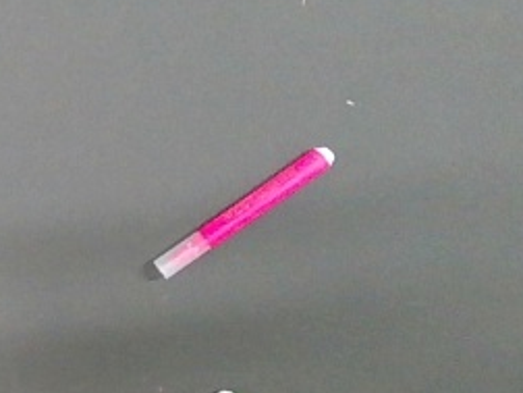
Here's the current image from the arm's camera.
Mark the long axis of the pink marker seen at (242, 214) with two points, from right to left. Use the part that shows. (332, 151) and (159, 271)
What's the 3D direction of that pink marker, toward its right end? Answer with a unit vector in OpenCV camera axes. x=0.78, y=-0.58, z=0.25
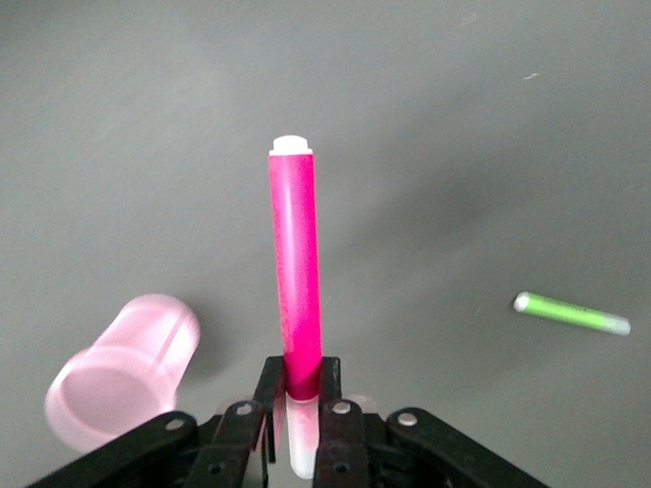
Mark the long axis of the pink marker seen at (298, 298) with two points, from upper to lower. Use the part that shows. (291, 135) and (307, 478)
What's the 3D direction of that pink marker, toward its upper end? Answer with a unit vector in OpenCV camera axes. x=-0.03, y=-0.97, z=-0.24
